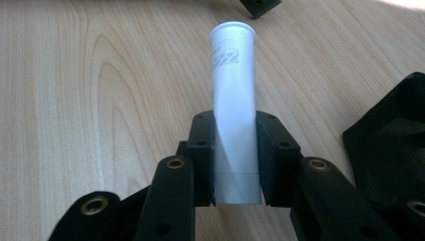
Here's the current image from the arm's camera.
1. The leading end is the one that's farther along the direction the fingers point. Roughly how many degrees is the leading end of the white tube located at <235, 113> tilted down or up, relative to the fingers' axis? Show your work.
Ends: upper <231, 21>; lower <238, 204>
Axis, lower to upper (right, down, forward): x=0.00, y=-0.94, z=0.33
Fingers: x=-0.01, y=-0.31, z=0.95
Result: 53° up.
